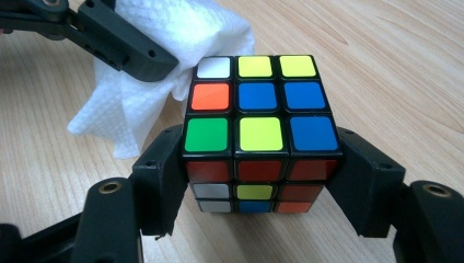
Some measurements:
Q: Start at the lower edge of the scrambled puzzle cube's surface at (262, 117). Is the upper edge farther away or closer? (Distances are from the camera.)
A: Farther away
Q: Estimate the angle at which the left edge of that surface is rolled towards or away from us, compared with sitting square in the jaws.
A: Away from us by 2 deg
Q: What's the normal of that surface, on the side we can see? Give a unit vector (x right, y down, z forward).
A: x=-0.02, y=-0.59, z=-0.81
